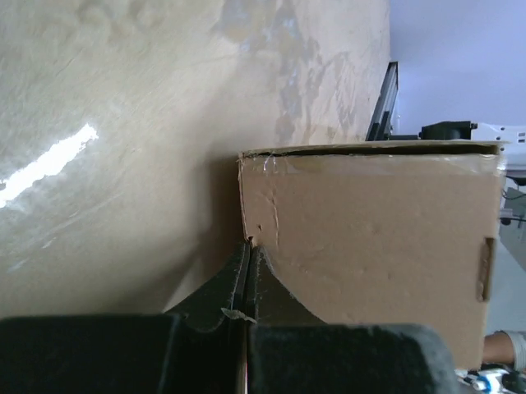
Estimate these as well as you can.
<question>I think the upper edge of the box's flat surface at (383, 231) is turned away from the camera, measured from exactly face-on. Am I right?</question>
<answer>no</answer>
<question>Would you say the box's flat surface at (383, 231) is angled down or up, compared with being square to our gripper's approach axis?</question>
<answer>up</answer>
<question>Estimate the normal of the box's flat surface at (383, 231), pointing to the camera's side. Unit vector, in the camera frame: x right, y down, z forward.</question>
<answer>x=-0.15, y=0.18, z=-0.97</answer>
